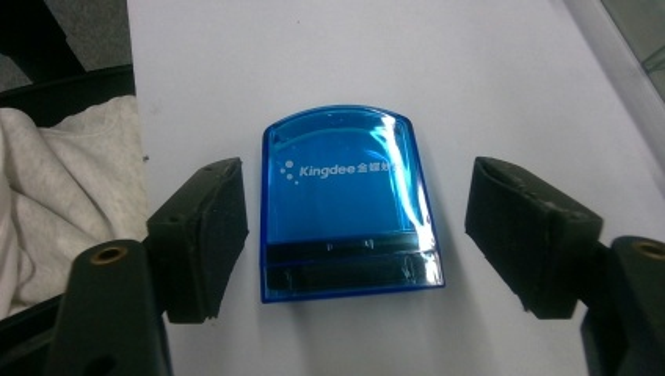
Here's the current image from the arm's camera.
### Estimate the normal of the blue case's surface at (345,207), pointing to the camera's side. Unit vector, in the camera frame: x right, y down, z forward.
(-0.03, -0.30, -0.95)

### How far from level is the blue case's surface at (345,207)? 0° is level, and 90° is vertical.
2 degrees

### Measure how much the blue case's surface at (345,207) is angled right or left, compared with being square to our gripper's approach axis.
2 degrees left

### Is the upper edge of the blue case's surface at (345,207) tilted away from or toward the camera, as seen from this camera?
away

